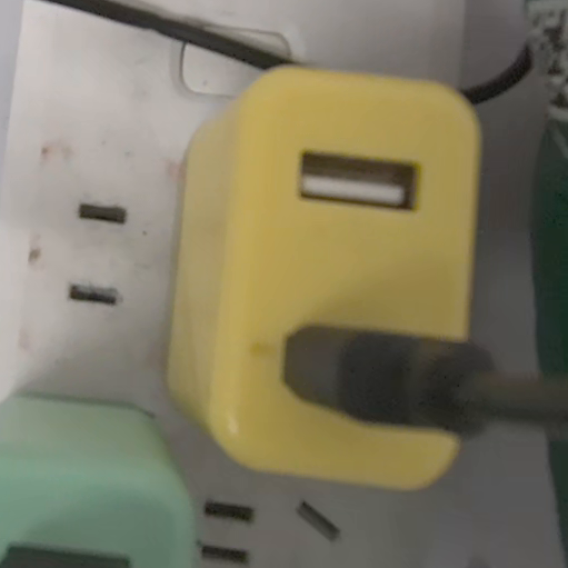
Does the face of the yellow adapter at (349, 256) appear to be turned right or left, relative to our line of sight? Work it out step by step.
Normal (right, down, forward): x=0.11, y=-0.05, z=-0.99
Result: Right

